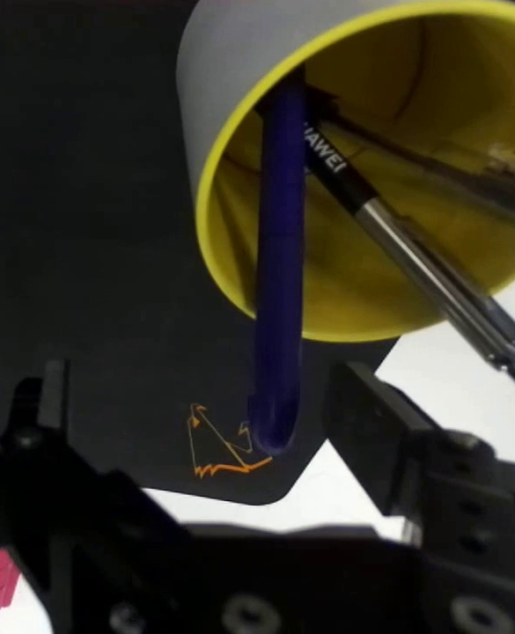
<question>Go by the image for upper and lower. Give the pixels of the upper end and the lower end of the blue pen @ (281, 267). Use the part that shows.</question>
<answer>(289, 70) and (273, 454)</answer>
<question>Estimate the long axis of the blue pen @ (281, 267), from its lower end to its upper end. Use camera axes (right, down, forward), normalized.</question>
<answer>[0.04, -0.97, 0.22]</answer>
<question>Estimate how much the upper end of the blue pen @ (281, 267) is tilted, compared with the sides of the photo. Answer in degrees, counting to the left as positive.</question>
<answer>-2</answer>
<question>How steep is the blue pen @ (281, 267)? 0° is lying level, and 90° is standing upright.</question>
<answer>53°</answer>
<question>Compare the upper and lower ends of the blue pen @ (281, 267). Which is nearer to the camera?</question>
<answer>lower</answer>
